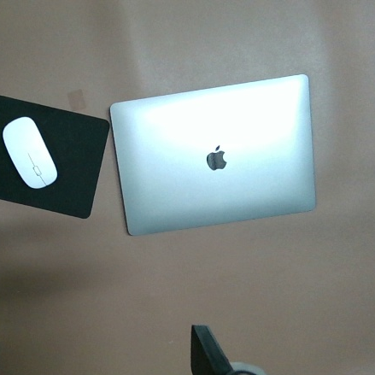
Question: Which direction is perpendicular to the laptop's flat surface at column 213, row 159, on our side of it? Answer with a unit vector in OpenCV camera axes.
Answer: [0.19, 0.10, -0.98]

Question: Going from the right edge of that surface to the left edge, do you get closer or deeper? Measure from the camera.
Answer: closer

